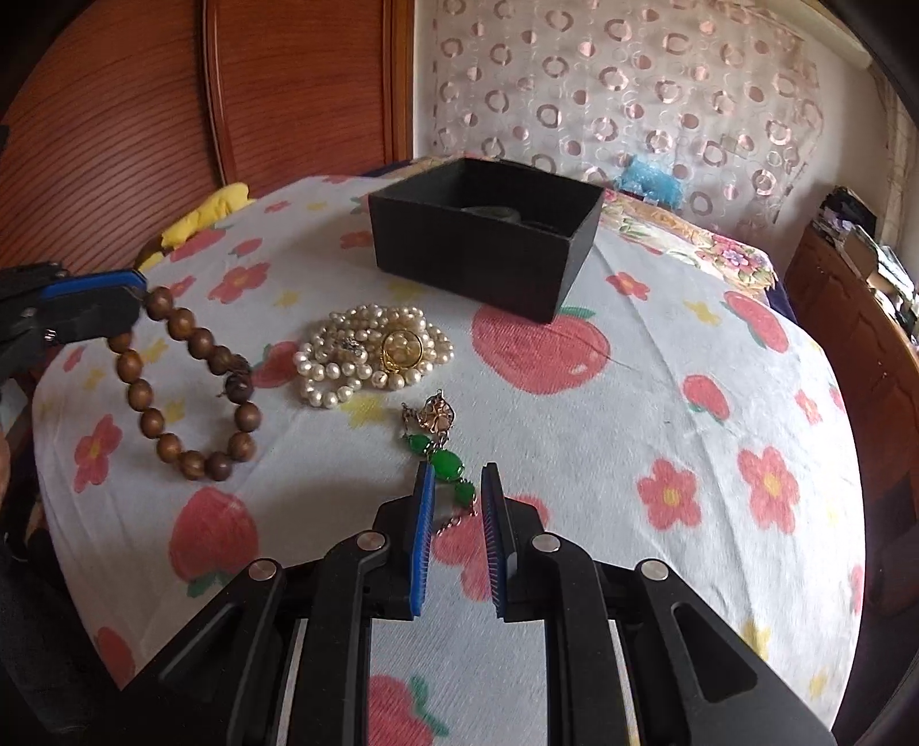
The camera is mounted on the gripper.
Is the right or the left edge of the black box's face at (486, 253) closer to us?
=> Right.
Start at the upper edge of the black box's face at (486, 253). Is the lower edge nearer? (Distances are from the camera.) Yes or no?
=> No.
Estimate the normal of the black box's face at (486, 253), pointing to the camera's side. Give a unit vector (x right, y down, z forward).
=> (-0.47, 0.65, -0.60)
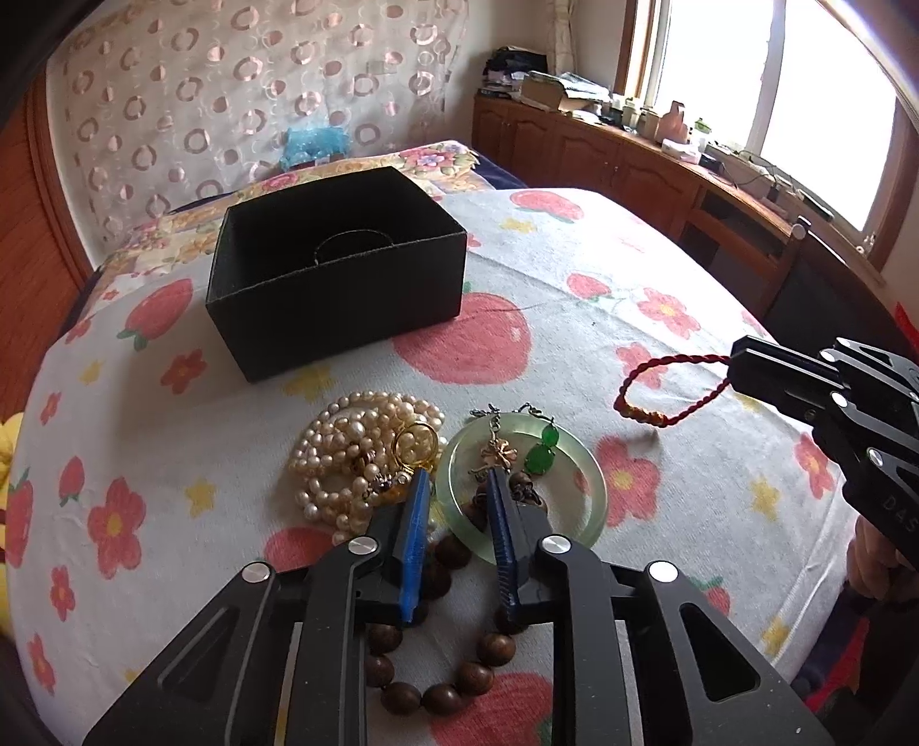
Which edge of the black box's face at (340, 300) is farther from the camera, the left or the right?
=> Right.
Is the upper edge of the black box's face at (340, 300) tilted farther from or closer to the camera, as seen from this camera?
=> Closer.
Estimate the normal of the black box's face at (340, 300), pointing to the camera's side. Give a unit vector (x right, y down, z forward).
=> (0.44, 0.72, -0.54)
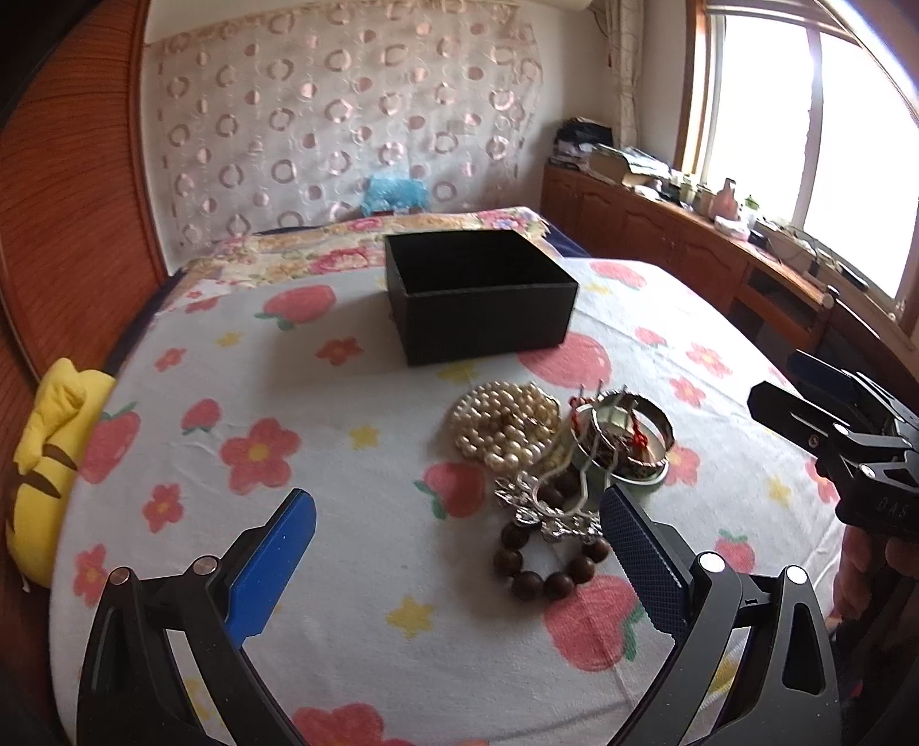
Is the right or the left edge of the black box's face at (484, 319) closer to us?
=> Left.
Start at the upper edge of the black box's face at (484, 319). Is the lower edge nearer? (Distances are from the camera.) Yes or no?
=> No.
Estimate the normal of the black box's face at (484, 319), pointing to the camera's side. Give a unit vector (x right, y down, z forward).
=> (0.28, 0.64, -0.72)
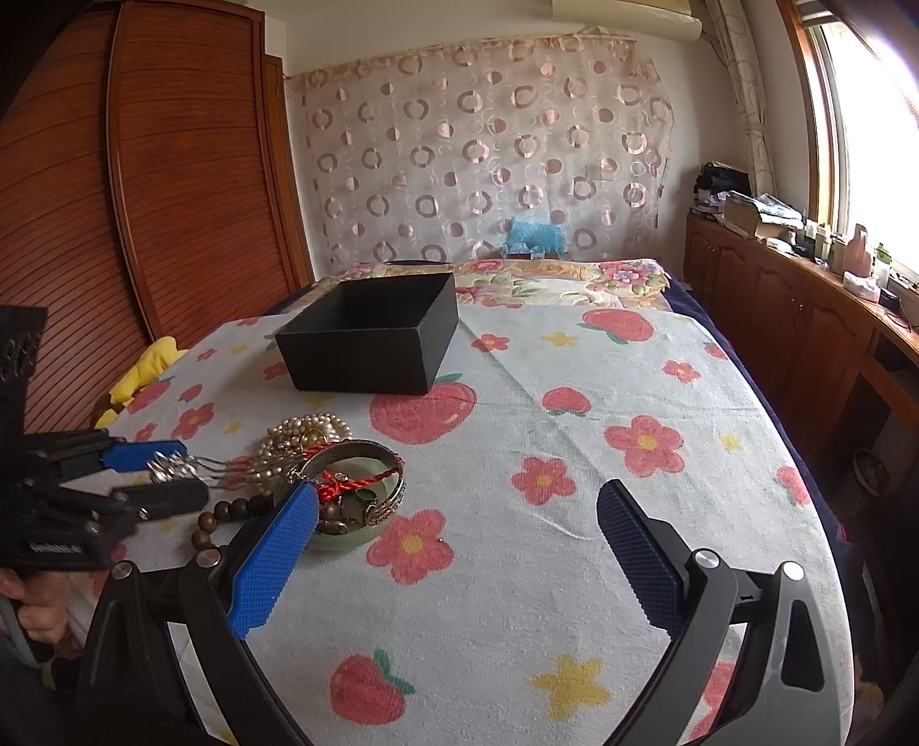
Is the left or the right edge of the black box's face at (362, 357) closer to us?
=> Right.
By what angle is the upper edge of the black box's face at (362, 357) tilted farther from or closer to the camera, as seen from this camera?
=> Closer by 34°.
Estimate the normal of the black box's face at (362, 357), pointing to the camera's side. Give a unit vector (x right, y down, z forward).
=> (-0.17, 0.55, -0.82)
